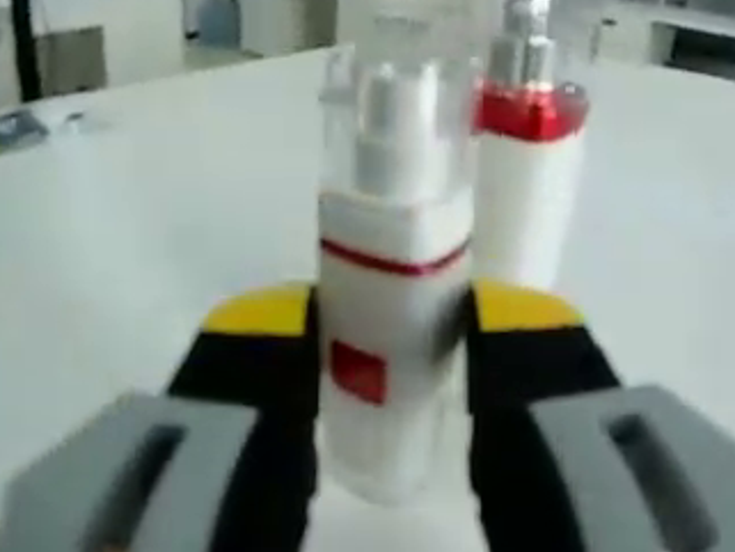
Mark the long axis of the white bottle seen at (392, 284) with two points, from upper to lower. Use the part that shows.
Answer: (407, 61) and (375, 501)
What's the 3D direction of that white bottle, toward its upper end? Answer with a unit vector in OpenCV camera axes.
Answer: x=0.05, y=-0.87, z=-0.49
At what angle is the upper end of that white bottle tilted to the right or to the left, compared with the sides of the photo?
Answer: 4° right
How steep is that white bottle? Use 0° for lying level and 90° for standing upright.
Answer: 81°
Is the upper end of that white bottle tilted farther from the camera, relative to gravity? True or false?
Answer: true
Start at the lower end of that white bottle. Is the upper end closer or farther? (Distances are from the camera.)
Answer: closer
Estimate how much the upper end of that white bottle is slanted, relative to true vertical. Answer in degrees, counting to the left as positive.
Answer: 0
